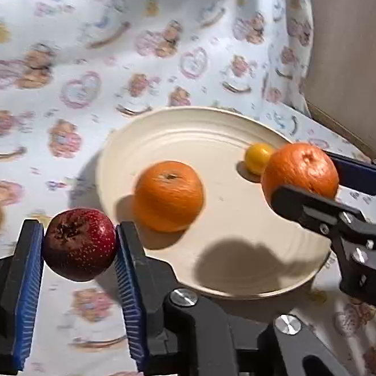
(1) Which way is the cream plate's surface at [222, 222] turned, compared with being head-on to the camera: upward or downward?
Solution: Up
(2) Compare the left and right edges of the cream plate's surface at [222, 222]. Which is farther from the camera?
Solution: Right
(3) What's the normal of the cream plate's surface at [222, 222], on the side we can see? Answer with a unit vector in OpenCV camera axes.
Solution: [0.26, -0.67, -0.70]
